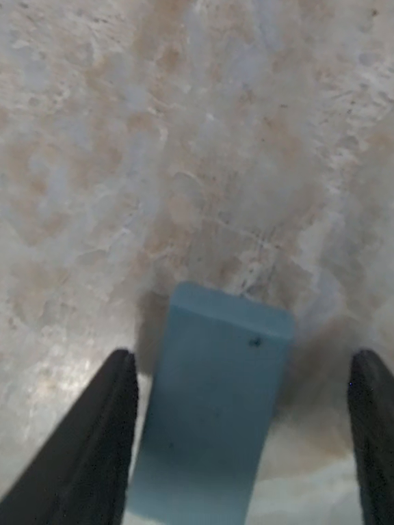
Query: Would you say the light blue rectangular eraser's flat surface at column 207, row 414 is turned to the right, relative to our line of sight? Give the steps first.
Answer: Normal (right, down, forward): (-0.18, 0.33, -0.93)
Result: No.
